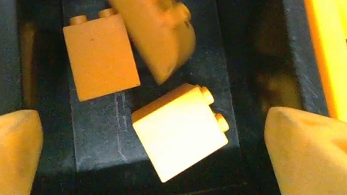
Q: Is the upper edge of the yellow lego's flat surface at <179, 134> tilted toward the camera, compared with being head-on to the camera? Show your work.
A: Normal (right, down, forward): (0.14, 0.11, -0.98)
Result: Yep
